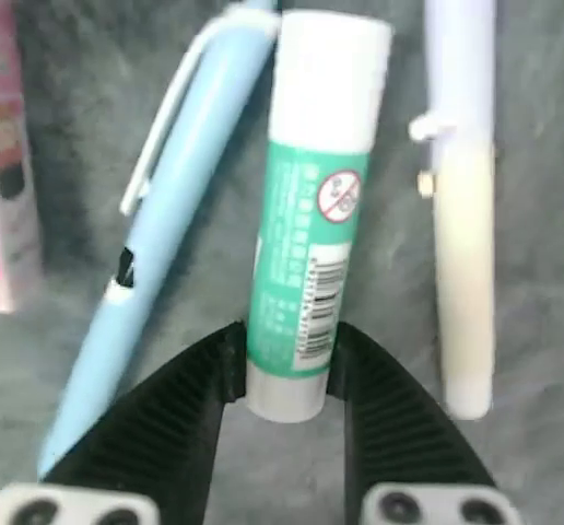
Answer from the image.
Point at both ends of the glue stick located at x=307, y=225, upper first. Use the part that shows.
x=339, y=13 and x=277, y=421
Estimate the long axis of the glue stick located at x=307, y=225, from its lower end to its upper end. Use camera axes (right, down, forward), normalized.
[0.13, -0.93, -0.35]
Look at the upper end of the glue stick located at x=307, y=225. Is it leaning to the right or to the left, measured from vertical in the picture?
to the right
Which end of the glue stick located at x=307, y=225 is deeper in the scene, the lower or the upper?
the lower end
